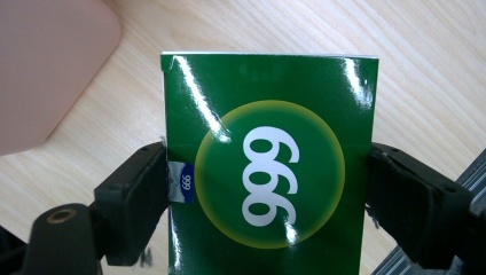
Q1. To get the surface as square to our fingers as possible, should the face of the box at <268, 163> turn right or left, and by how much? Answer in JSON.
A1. {"turn": "right", "degrees": 1}

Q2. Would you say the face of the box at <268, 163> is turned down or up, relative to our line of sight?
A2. Down

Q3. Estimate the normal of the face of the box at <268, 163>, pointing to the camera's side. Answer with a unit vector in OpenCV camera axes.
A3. [-0.01, 0.12, -0.99]

